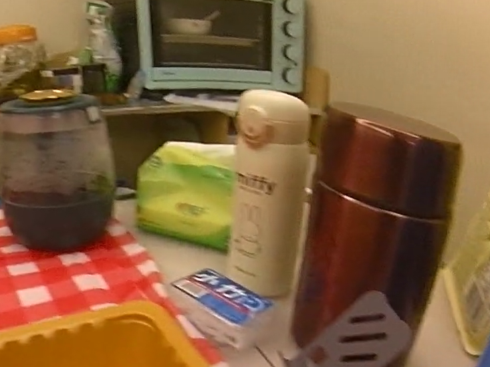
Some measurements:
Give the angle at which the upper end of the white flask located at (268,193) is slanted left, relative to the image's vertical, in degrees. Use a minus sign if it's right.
-5
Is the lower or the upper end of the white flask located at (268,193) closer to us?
upper
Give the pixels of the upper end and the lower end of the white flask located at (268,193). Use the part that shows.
(274,90) and (255,297)
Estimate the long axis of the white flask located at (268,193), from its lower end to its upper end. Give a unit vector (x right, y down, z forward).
[0.09, -0.95, -0.30]
